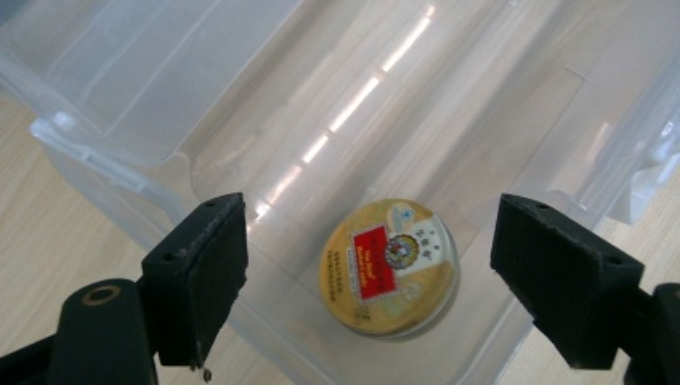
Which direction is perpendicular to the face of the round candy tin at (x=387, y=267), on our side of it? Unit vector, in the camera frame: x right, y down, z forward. x=-0.36, y=-0.38, z=-0.86
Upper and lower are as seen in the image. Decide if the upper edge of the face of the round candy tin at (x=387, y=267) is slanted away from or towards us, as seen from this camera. away
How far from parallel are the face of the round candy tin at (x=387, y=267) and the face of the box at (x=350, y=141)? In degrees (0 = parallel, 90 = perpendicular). 21°
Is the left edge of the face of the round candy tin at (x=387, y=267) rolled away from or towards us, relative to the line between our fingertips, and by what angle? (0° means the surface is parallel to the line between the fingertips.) away by 21°
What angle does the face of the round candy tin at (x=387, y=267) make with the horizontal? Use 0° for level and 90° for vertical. 21°
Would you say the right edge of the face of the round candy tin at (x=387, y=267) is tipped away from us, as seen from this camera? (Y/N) N
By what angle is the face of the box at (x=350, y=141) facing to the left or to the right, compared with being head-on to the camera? left by 2°
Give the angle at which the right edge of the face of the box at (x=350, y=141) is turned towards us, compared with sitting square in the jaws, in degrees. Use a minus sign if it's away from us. 4
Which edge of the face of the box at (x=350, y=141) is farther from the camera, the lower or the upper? upper
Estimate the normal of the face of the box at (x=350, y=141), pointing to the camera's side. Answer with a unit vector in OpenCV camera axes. x=-0.06, y=-0.19, z=-0.98
